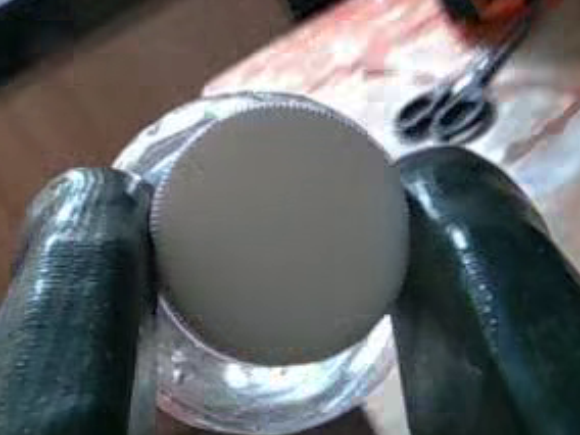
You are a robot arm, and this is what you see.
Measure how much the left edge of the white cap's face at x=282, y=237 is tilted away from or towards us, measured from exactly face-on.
Towards us by 4°.

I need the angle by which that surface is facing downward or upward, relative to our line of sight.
Upward by 6°.

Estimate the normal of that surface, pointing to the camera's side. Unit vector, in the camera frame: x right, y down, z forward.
x=0.07, y=-0.13, z=-0.99

